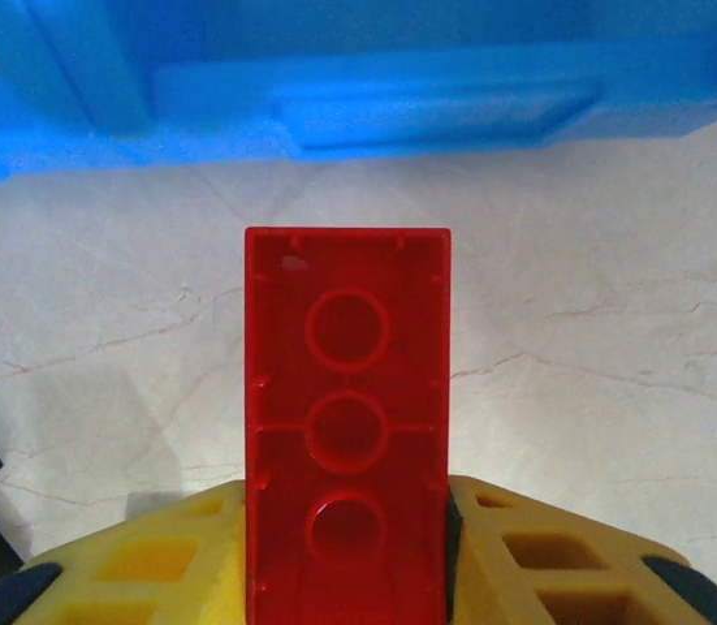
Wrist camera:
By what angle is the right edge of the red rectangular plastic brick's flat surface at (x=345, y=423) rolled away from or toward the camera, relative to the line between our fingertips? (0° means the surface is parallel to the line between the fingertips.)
2° toward the camera.
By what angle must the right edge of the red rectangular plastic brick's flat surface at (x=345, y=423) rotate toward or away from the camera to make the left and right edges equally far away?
Turn it 2° away from the camera.
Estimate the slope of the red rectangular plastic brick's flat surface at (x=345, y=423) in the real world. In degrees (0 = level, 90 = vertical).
5°.
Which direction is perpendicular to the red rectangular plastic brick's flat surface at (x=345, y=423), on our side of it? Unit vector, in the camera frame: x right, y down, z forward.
(-0.01, -0.02, -1.00)
